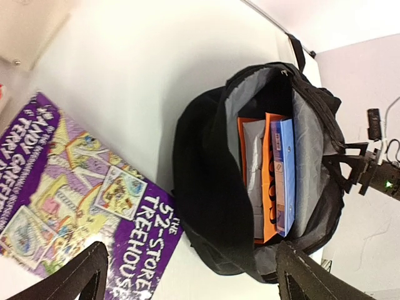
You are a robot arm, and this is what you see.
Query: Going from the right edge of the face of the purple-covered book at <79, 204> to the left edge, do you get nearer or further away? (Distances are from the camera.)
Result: nearer
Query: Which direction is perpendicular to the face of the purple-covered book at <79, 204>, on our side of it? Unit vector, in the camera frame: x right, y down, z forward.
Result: (0.65, -0.09, -0.76)
